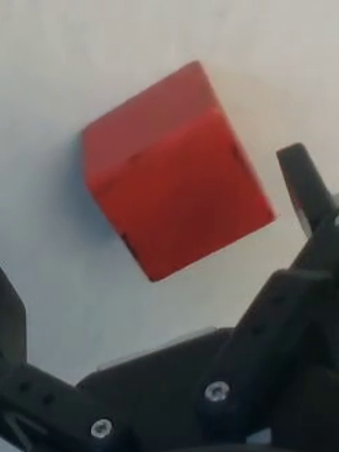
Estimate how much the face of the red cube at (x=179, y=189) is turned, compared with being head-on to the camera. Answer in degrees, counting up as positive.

-26

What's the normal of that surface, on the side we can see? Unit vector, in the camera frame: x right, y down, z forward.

[0.11, 0.46, -0.88]

